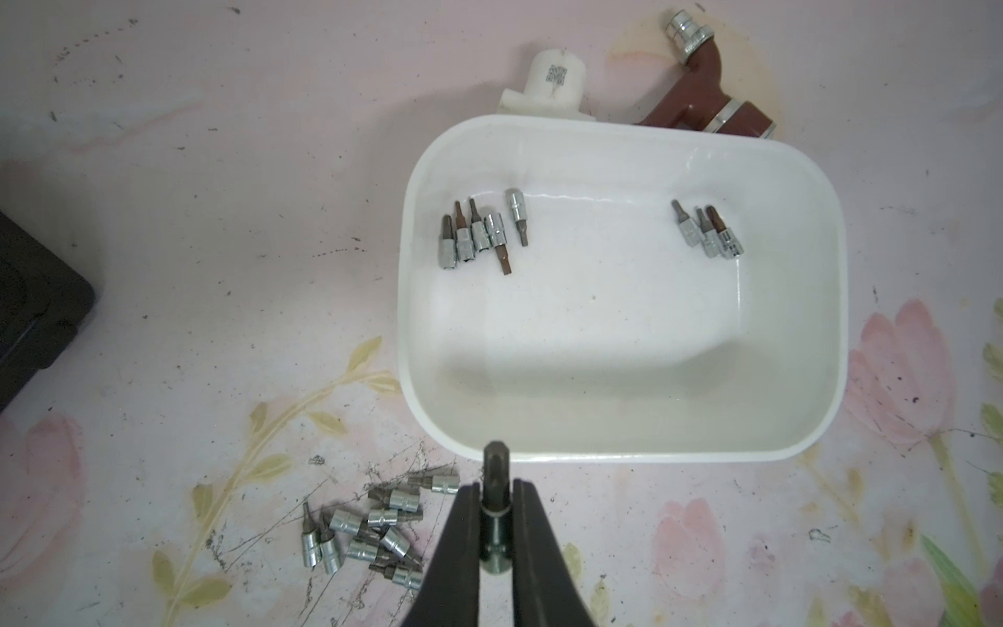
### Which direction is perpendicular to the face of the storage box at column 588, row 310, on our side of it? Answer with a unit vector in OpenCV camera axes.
x=0.11, y=-0.02, z=-0.99

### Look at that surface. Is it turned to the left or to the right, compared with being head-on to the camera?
right

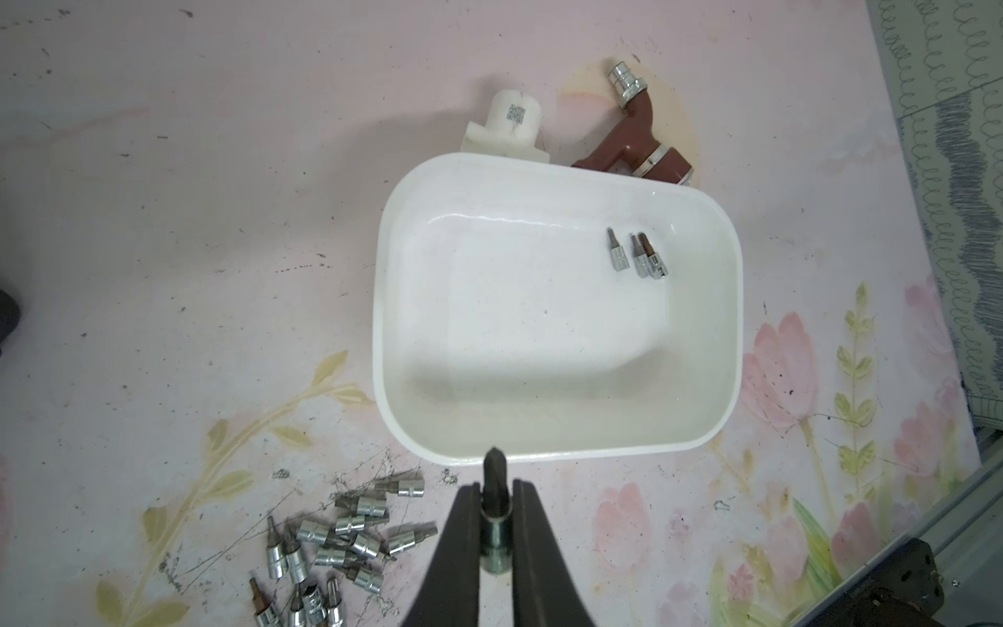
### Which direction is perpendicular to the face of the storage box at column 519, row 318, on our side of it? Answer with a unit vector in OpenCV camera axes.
x=0.28, y=0.01, z=-0.96

